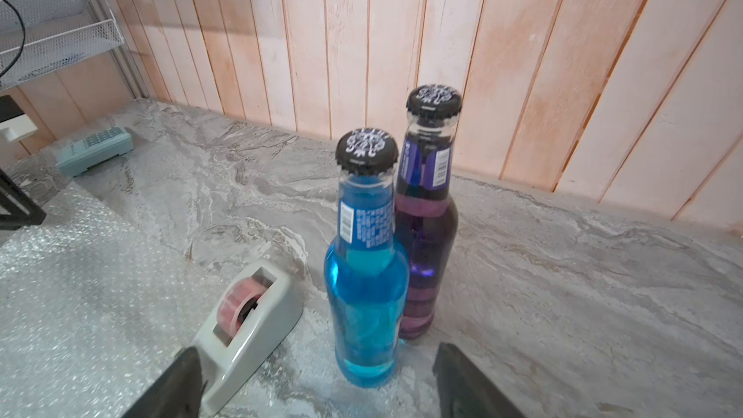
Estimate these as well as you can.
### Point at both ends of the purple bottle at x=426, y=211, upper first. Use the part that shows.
x=430, y=84 and x=423, y=342

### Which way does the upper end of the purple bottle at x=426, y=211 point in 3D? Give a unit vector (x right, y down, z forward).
x=-0.07, y=-0.77, z=-0.63

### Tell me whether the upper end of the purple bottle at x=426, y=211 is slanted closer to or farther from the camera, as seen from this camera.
Closer.

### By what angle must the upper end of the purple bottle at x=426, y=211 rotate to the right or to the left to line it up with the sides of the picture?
Turn it left by 2 degrees.

